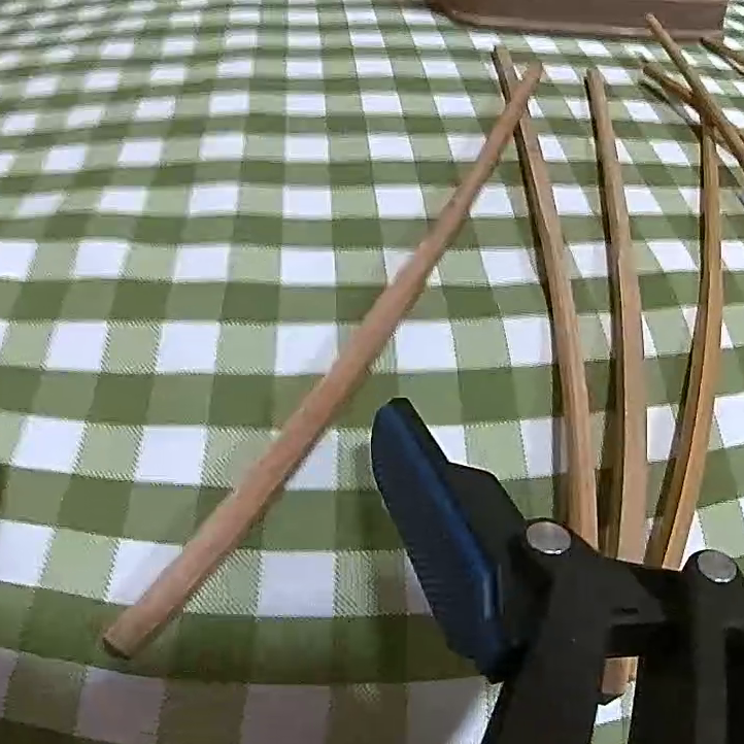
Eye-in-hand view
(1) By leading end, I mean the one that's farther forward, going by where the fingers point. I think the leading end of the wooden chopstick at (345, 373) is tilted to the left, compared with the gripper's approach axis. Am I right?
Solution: No
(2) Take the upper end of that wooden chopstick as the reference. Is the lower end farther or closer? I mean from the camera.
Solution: Closer
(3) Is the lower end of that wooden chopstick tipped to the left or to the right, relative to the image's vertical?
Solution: Left
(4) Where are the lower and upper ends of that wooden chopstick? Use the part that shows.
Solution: (113, 653) and (538, 66)
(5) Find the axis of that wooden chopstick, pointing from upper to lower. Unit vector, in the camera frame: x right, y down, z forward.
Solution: x=-0.47, y=0.69, z=-0.55
